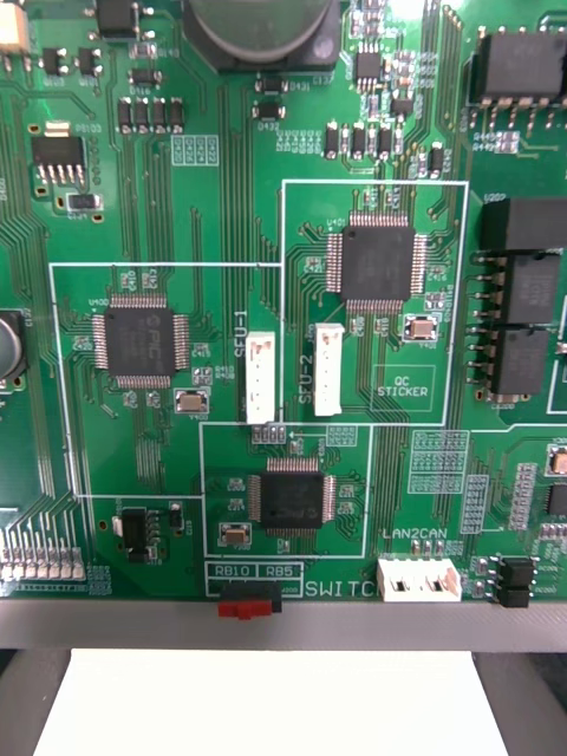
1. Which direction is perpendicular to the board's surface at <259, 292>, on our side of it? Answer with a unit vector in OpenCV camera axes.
x=0.01, y=0.27, z=-0.96
